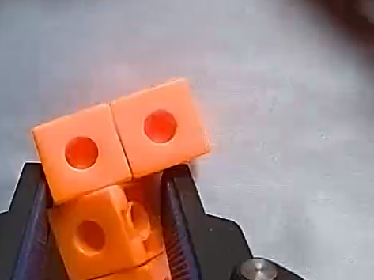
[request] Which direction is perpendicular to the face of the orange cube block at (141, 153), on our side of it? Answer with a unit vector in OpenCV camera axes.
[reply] (0.20, -0.14, -0.97)
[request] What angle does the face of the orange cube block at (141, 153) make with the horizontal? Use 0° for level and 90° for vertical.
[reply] 11°
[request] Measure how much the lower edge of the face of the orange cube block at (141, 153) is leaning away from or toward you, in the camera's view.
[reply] 7° toward
